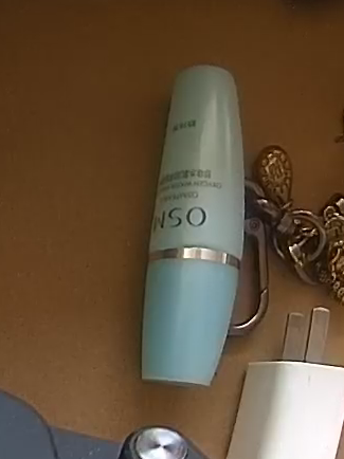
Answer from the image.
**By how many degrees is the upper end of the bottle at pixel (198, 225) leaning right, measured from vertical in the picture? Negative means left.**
6

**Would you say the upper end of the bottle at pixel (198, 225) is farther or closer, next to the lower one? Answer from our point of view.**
farther

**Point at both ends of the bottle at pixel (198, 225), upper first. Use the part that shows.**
(207, 65) and (174, 383)

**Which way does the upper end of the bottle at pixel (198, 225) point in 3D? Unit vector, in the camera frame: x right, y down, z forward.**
[0.10, -0.96, 0.25]

